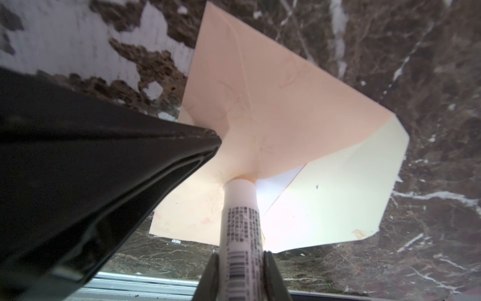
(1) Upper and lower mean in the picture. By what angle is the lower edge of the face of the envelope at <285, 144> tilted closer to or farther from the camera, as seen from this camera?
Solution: 35° farther
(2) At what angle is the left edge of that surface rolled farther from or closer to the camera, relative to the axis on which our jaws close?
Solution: 3° closer
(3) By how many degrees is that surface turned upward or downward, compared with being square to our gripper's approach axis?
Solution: 9° down
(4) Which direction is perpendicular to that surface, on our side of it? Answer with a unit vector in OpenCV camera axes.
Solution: x=0.07, y=0.58, z=-0.81
